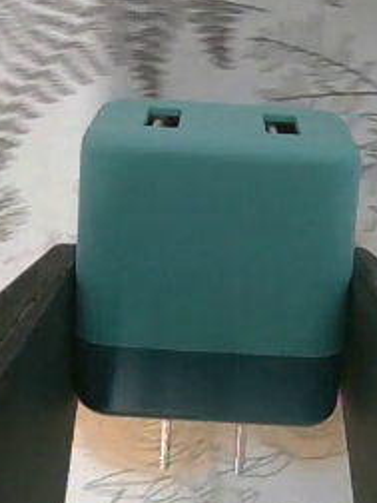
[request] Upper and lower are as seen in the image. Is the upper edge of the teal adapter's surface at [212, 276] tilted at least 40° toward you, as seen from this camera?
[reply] No.
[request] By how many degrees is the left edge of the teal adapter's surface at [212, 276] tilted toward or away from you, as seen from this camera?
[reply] 2° away.
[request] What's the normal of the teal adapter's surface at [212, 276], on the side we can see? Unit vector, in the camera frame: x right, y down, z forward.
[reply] x=-0.05, y=0.32, z=-0.95
